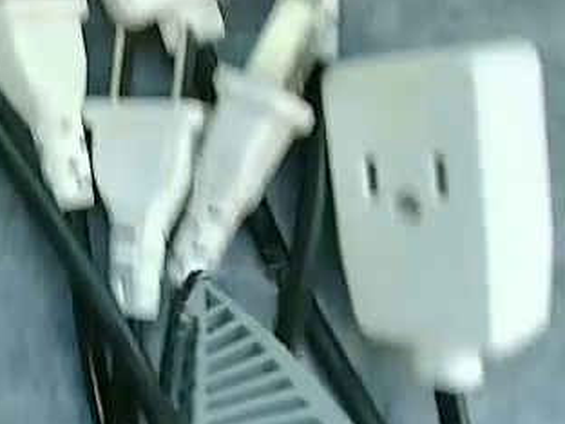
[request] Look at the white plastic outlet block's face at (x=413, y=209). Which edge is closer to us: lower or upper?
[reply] The upper edge
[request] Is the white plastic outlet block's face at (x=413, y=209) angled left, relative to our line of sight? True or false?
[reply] True
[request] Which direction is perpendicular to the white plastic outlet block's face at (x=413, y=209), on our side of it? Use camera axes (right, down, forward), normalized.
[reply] (-0.55, 0.20, -0.81)
